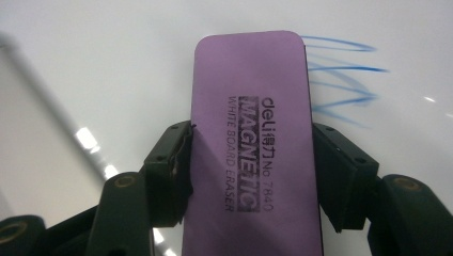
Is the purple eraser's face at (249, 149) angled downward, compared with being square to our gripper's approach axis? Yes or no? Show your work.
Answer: Normal (right, down, forward): [-0.12, -0.23, -0.97]
Fingers: [-0.01, -0.29, 0.96]
Result: No.
